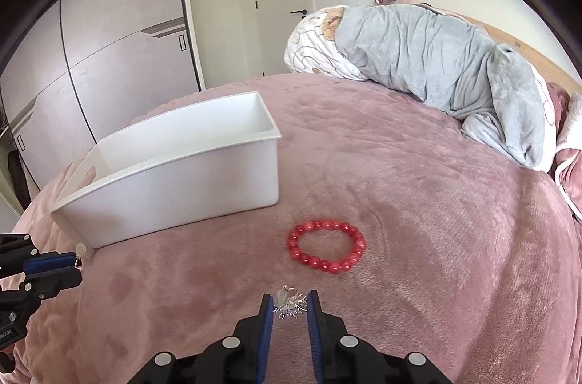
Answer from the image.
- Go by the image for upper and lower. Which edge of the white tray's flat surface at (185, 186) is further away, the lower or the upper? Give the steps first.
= Normal (right, down, forward): (0.25, 0.69, -0.68)
Result: lower
